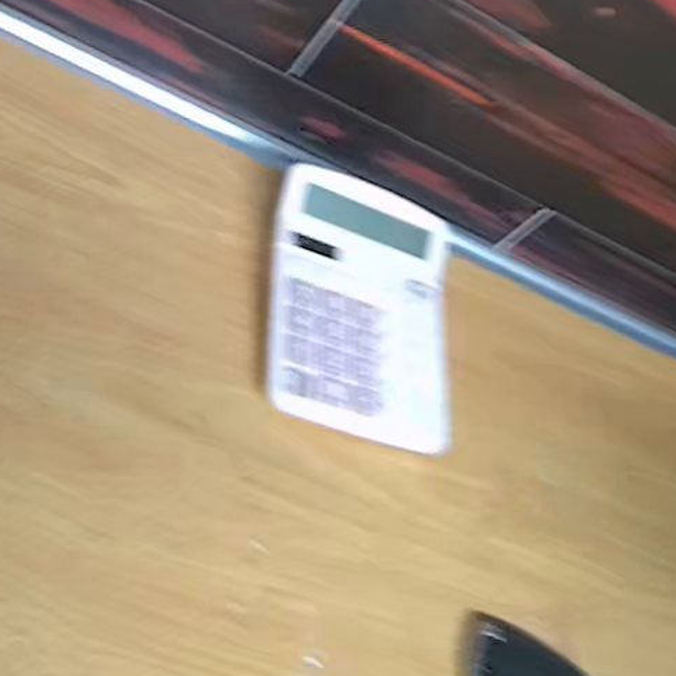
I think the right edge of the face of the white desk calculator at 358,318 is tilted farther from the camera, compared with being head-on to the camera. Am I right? Yes.
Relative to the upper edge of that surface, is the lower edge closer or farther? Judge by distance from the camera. Closer.
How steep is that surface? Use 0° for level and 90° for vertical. 8°.
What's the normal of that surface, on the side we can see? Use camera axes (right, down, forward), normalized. x=0.54, y=-0.38, z=-0.75
